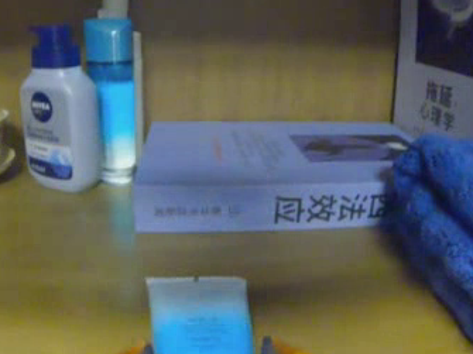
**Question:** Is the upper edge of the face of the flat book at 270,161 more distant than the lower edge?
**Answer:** Yep

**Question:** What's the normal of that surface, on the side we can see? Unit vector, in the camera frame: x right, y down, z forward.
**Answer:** [0.04, -0.92, -0.39]

